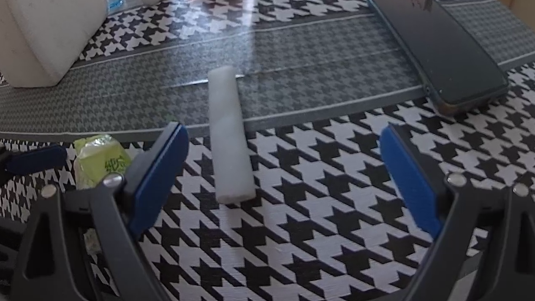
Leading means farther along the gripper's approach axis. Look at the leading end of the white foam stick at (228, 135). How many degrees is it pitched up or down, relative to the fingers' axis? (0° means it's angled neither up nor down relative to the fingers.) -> Up by 24°.
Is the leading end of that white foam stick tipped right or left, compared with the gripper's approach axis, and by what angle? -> Left by 15°.
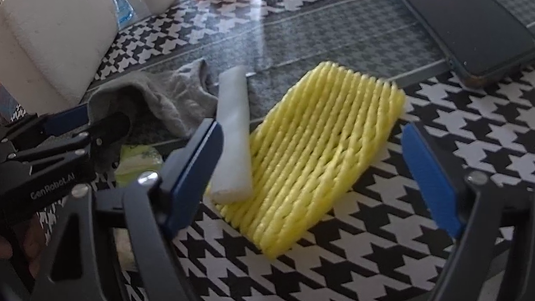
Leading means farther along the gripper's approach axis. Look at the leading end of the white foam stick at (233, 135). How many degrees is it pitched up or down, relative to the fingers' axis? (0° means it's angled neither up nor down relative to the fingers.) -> Up by 13°.
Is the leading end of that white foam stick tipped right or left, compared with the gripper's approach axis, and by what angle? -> Left by 13°.
